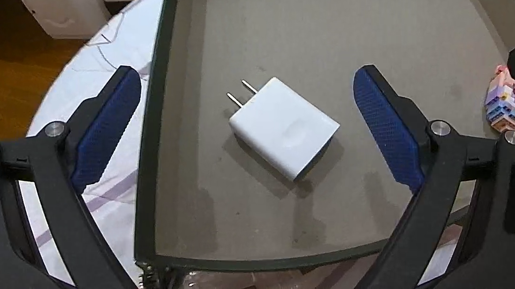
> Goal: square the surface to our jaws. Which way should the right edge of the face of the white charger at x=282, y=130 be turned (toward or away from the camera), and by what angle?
Turn it away from the camera by 5°
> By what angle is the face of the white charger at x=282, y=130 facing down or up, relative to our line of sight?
Up by 16°
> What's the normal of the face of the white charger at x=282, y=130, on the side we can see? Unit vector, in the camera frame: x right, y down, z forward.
x=-0.03, y=-0.23, z=-0.97
